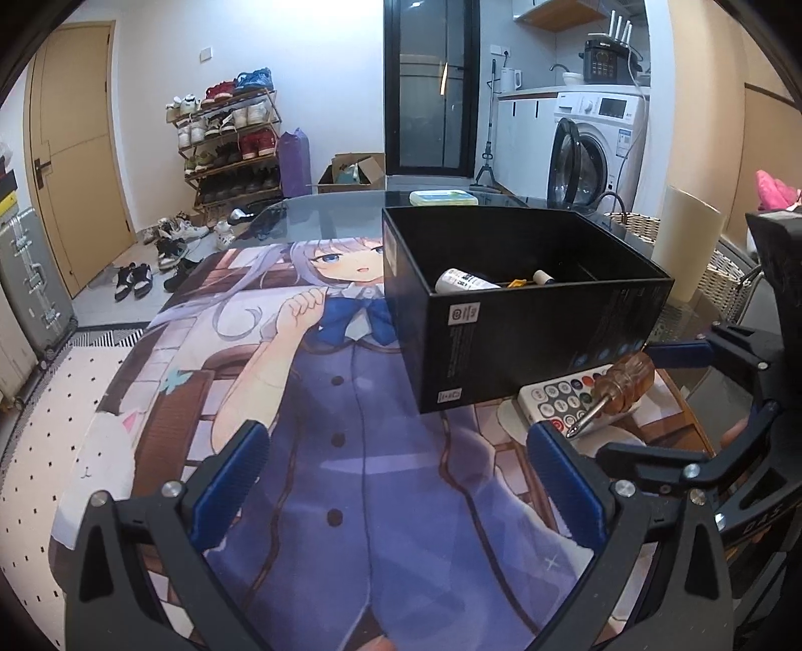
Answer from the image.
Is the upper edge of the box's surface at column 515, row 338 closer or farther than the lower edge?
Closer
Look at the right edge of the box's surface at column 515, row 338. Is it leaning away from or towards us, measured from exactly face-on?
Away from us
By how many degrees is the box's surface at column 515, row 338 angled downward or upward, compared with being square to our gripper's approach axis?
Downward by 24°
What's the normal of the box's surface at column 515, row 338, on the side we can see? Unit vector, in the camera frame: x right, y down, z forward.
(0.20, 0.61, -0.77)
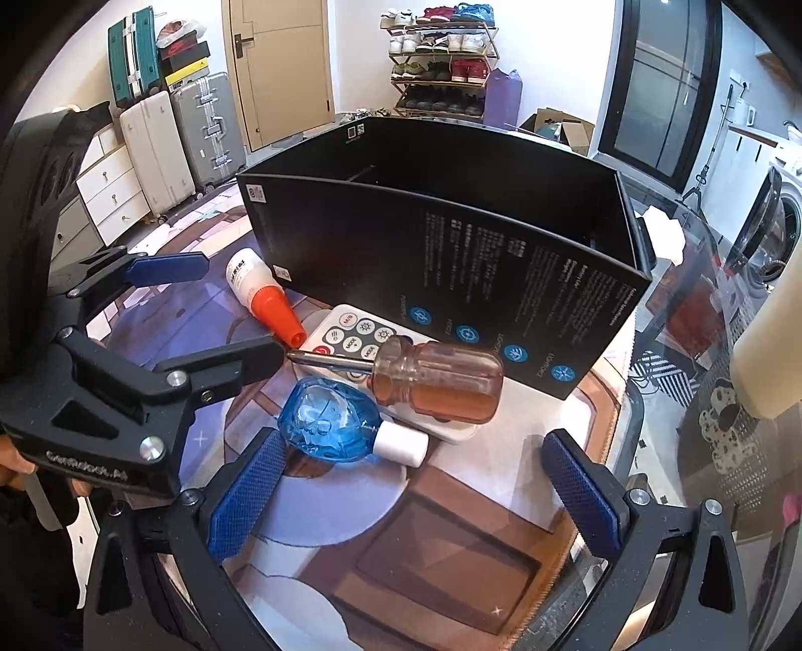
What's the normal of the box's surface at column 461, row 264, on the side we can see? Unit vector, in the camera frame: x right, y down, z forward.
(-0.48, 0.68, -0.56)
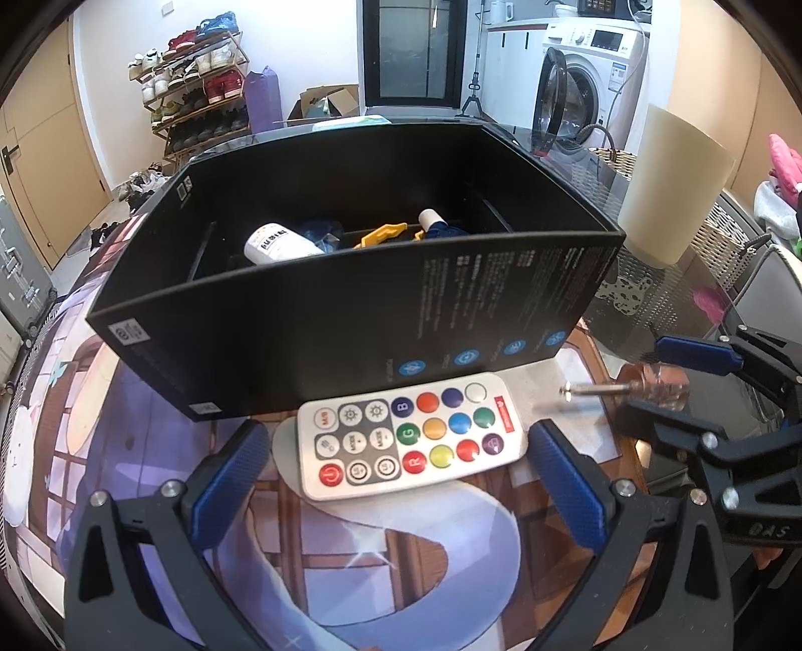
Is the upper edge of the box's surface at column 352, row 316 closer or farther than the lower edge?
Closer
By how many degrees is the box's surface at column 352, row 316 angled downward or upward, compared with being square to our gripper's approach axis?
Downward by 37°
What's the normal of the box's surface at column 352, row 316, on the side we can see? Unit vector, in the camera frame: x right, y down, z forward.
(0.22, 0.76, -0.61)
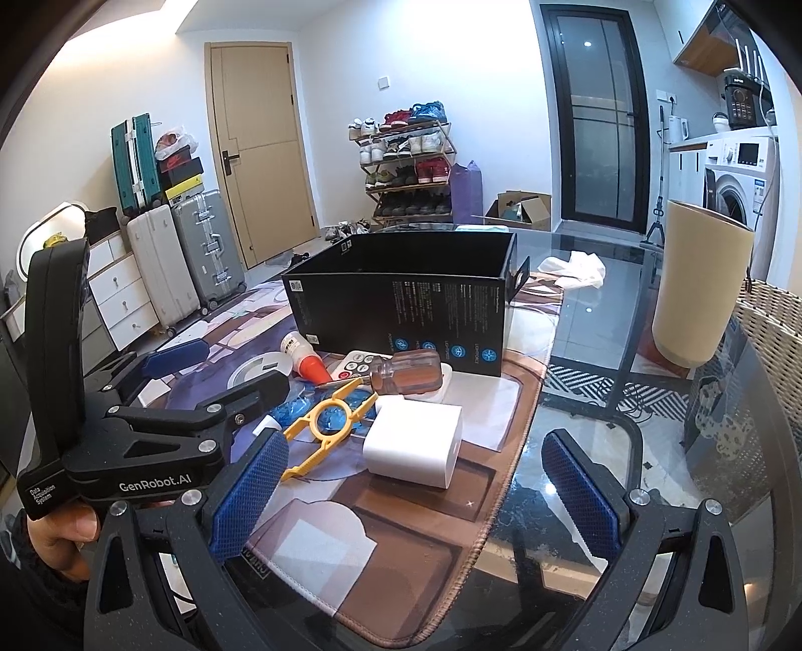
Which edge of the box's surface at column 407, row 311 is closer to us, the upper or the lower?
The upper edge
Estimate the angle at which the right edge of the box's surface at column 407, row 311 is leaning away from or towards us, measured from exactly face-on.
Towards us by 25°
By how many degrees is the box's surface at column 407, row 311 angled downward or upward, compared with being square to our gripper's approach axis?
Downward by 22°
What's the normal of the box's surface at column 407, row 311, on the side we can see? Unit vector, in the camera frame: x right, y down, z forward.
(-0.39, 0.51, -0.76)
